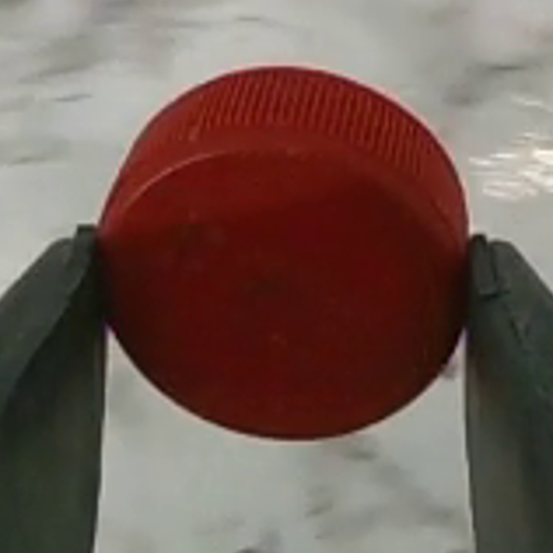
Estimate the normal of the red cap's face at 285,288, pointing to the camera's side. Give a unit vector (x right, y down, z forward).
[-0.11, 0.54, -0.84]
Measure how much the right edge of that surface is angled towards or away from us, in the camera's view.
7° towards.
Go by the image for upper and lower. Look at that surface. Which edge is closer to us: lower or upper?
Upper.
